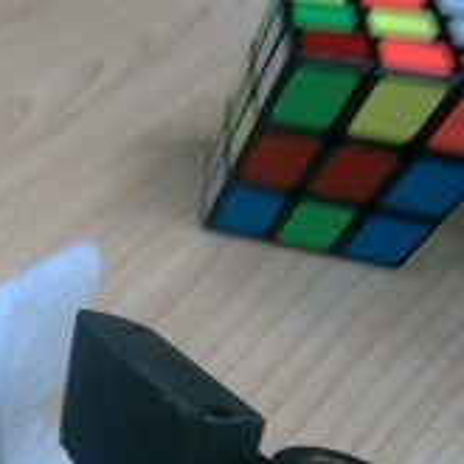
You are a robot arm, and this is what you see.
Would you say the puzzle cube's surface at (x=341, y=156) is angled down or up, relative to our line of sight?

Down

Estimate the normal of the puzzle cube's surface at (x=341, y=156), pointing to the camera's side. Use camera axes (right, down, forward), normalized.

(0.03, 0.60, -0.80)

